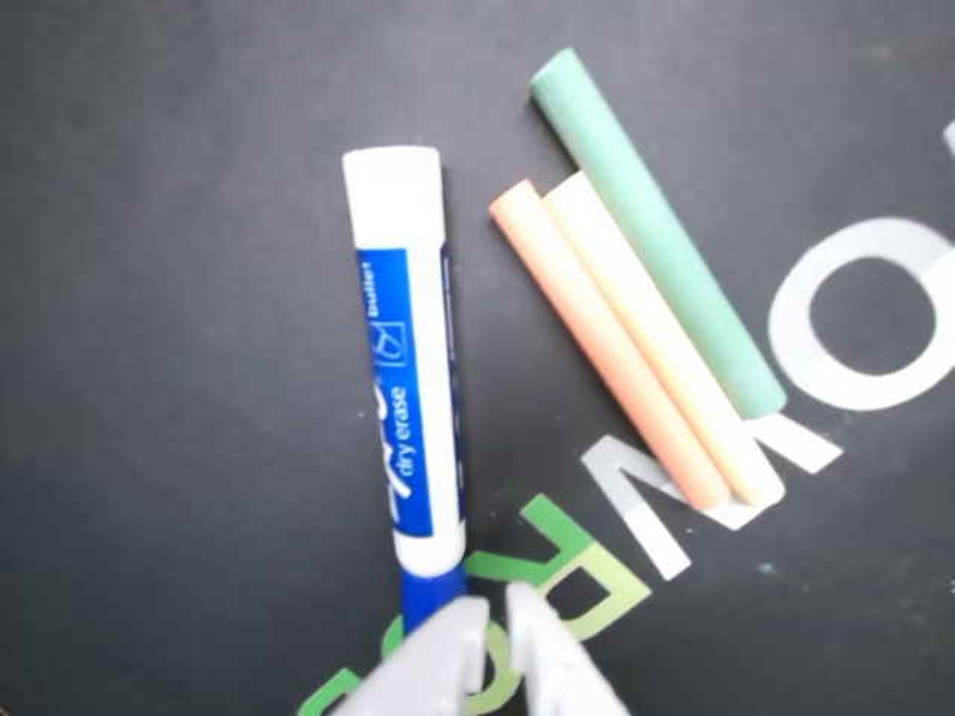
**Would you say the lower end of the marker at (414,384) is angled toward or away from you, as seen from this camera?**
Away

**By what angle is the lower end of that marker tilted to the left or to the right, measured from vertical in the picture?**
Right by 6 degrees

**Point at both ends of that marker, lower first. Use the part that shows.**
(440,627) and (386,147)

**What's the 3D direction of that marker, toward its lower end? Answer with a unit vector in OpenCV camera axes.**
(0.07, 0.96, 0.29)

